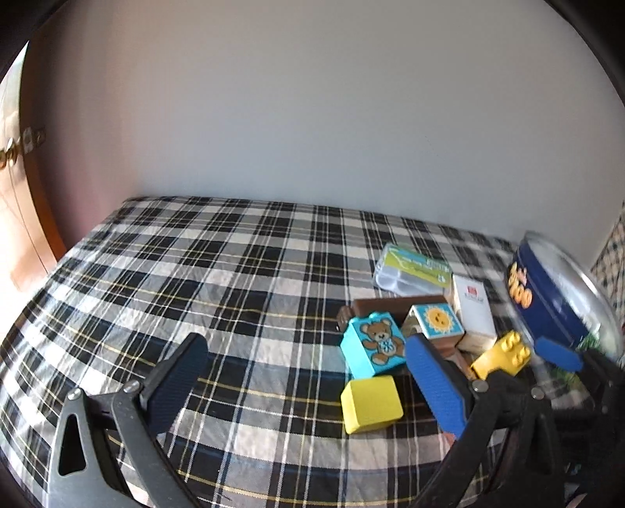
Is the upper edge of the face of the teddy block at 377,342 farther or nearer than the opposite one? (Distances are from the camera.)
Farther.
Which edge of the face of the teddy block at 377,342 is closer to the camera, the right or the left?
Left.
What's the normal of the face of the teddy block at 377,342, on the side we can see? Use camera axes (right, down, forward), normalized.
[0.13, -0.76, -0.64]
